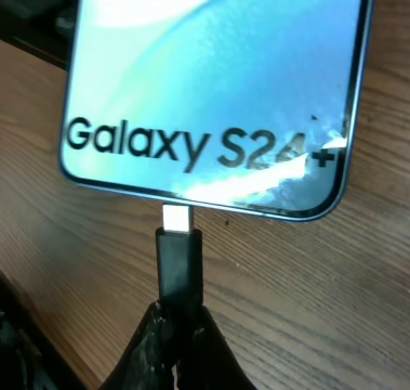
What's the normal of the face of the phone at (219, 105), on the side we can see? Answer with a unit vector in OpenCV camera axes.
x=-0.31, y=0.02, z=-0.95

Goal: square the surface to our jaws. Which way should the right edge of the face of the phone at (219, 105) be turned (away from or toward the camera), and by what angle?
turn it away from the camera by 21 degrees

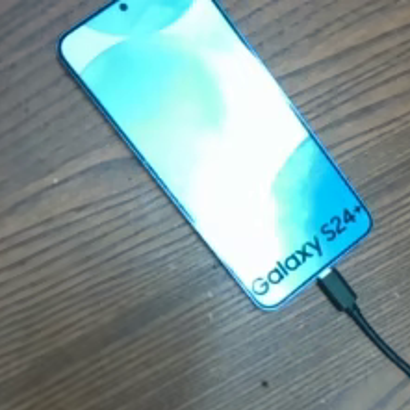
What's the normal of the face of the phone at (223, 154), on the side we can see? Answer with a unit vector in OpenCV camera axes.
x=0.02, y=-0.12, z=-0.99

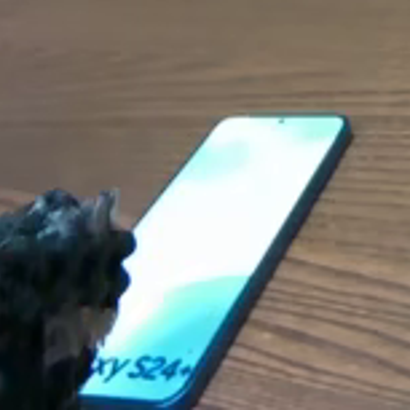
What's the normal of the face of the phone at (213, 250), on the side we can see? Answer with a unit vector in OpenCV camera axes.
x=-0.36, y=-0.74, z=-0.57

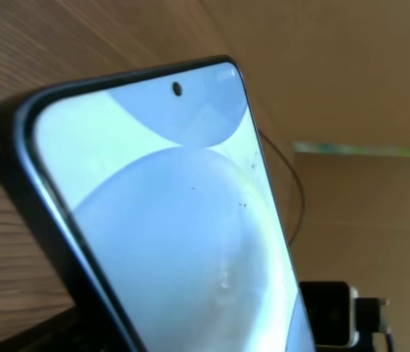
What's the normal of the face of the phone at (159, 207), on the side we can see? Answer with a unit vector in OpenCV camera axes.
x=0.79, y=-0.06, z=-0.61

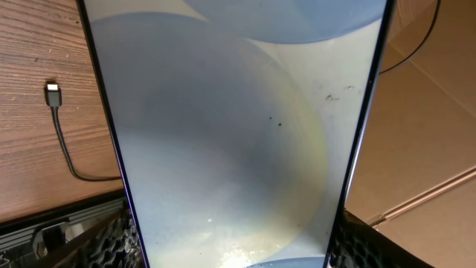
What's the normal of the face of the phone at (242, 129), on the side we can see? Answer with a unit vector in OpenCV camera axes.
x=-0.03, y=0.43, z=-0.90

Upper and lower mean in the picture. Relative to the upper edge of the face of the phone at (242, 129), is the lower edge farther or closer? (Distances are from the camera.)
farther

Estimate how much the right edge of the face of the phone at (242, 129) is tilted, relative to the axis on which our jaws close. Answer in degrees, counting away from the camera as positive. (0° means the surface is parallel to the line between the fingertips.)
-1

